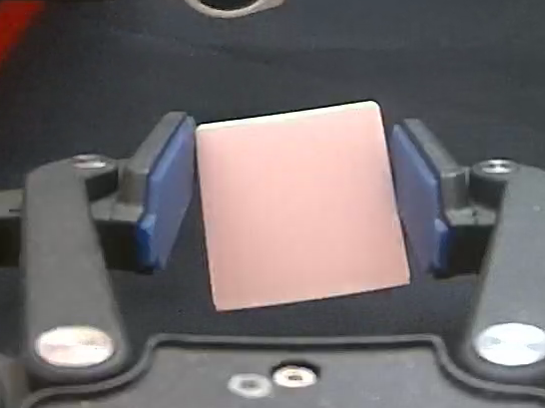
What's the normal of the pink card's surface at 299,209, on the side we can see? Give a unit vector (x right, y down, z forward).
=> x=0.00, y=-0.11, z=-0.99
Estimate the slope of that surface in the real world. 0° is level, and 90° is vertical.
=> 17 degrees
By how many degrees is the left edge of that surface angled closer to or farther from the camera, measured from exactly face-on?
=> closer by 2 degrees
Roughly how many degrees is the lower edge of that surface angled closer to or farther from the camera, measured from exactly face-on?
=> closer by 6 degrees
